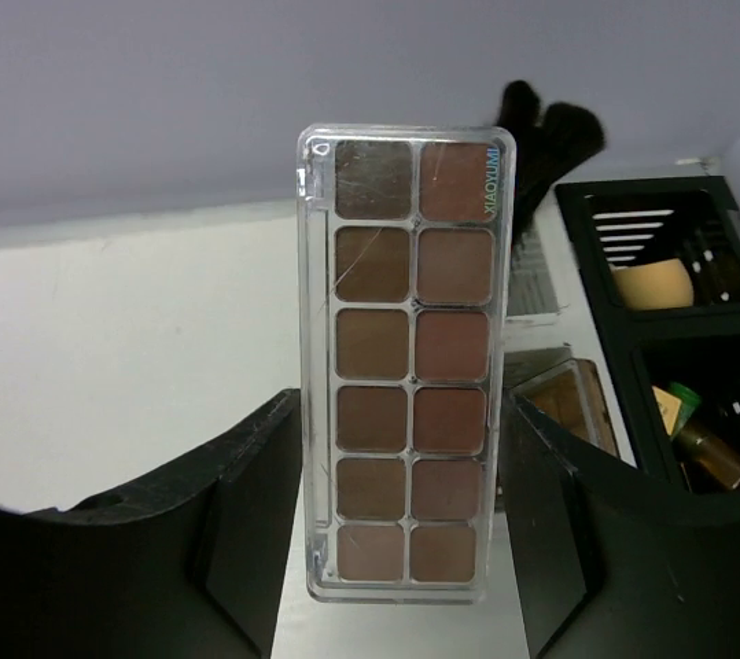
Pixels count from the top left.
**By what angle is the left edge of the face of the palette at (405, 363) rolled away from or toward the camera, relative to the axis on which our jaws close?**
Toward the camera by 3 degrees

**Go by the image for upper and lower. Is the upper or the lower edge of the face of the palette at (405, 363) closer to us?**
The upper edge

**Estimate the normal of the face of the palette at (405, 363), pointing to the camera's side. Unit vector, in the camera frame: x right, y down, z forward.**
x=-0.02, y=0.22, z=-0.97

